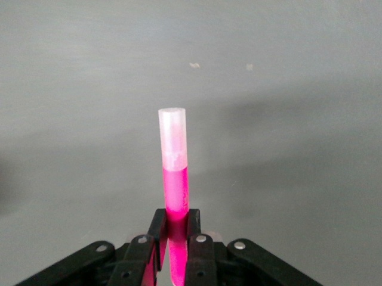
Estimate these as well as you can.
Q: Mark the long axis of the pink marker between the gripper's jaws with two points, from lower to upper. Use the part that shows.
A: (x=180, y=285) and (x=172, y=108)
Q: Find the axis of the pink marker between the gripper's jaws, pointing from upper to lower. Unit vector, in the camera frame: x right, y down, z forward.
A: x=0.02, y=0.96, z=0.27
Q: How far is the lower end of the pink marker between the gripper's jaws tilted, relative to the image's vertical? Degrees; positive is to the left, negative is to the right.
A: -3
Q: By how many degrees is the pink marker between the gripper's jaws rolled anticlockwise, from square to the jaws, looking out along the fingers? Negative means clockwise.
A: 0
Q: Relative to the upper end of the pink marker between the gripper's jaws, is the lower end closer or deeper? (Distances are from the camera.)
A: deeper
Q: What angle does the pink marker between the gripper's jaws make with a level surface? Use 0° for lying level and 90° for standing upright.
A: 1°
